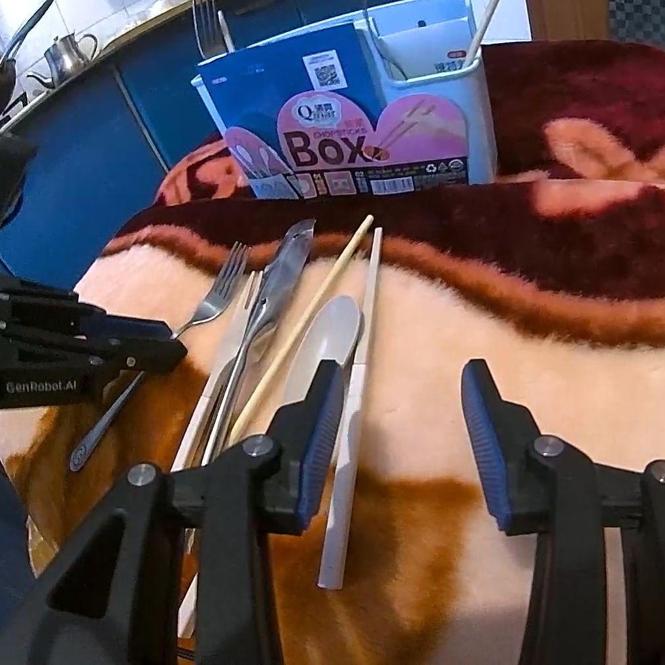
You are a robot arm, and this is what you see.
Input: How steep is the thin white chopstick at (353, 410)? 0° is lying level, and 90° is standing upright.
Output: 1°.
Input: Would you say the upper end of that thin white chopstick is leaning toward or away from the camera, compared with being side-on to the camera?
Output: Away from the camera.
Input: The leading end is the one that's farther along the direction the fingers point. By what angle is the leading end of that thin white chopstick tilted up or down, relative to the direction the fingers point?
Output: Up by 29°.
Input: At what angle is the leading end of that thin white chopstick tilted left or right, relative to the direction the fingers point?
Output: Right by 4°.
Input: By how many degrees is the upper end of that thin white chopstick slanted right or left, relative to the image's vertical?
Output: Right by 8°.
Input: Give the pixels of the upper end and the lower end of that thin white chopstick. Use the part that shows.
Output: (381, 228) and (331, 589)
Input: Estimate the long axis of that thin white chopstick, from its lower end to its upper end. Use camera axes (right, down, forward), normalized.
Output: [0.17, -0.80, 0.58]
